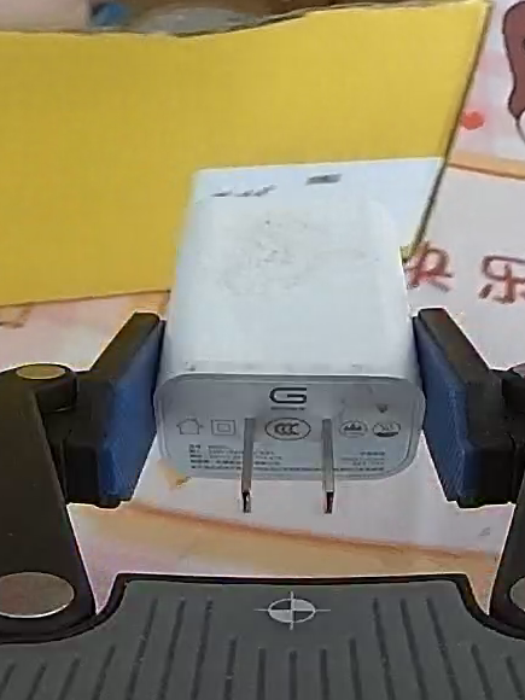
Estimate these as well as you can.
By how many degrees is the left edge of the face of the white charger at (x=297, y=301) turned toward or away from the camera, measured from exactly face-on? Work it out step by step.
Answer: Normal (right, down, forward): (0.00, -0.65, -0.76)
Result: Toward the camera by 2 deg
